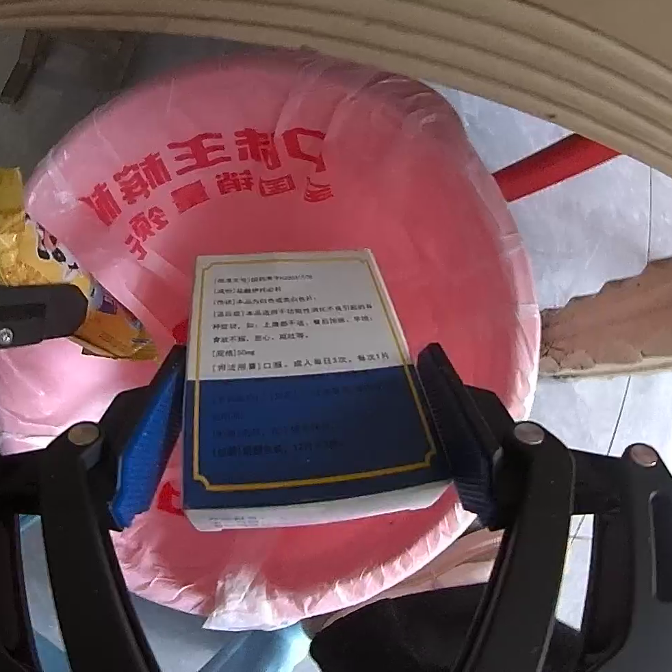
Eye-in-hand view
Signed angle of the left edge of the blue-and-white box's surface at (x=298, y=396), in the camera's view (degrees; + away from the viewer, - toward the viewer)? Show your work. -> Normal (right, down, forward): [0.09, -0.64, -0.77]
Result: -2
